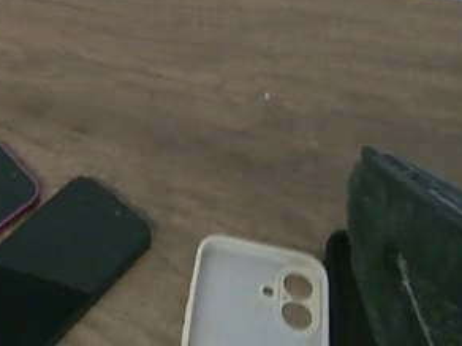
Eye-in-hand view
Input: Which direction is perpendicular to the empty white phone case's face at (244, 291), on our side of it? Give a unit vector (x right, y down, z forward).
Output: (0.06, -0.60, -0.80)
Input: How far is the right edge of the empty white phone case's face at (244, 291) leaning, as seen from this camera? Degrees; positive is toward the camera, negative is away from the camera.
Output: -5
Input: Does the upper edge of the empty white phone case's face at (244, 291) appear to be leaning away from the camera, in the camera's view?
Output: Yep.
